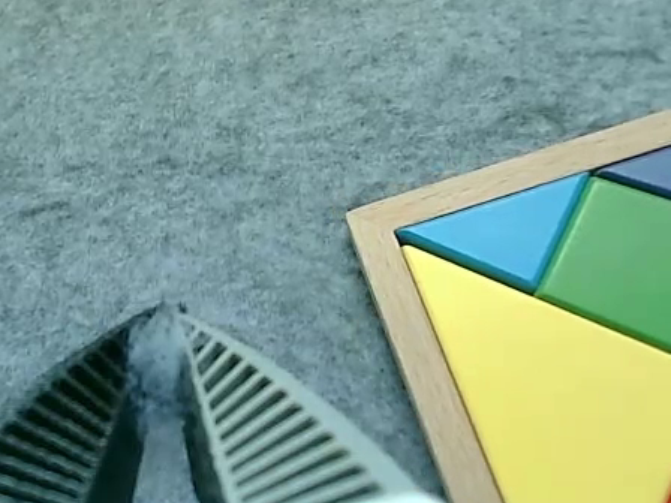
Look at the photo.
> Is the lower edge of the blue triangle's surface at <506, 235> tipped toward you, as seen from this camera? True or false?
True.
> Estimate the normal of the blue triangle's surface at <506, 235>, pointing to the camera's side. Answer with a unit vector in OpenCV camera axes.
[-0.10, -0.41, -0.91]
